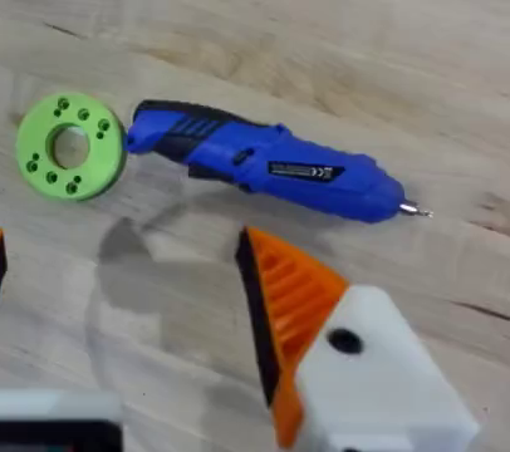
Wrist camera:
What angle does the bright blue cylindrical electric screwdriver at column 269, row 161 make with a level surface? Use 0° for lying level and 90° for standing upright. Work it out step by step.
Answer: Ends: left column 133, row 115; right column 430, row 216
Axis, right to left (right, down, forward): x=-0.92, y=-0.34, z=-0.21
Up: x=0.14, y=0.04, z=-0.99
Result: 4°
